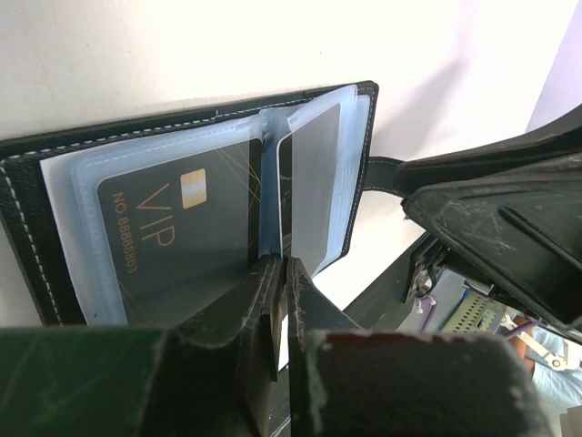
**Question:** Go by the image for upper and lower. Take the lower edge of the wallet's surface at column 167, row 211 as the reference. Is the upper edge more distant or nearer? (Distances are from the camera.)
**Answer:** nearer

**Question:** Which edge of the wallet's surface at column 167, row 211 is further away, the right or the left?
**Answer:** right

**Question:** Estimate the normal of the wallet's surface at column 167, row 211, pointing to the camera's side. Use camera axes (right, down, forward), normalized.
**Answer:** (0.72, 0.38, -0.58)

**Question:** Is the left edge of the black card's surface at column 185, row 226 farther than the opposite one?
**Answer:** nope

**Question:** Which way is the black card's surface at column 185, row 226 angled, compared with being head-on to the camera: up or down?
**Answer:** down

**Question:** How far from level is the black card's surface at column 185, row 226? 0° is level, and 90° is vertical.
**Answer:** 1°

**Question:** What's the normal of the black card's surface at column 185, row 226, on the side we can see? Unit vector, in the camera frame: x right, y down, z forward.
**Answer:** (0.72, 0.38, -0.57)

